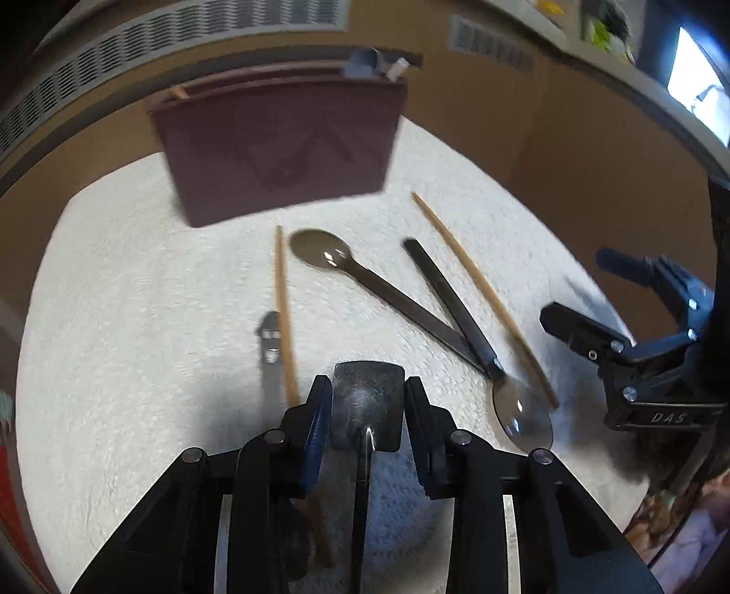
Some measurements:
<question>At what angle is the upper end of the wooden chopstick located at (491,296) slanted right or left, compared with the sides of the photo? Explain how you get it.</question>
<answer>Ends: upper (410,192); lower (558,408)
Result: Left by 34°.</answer>
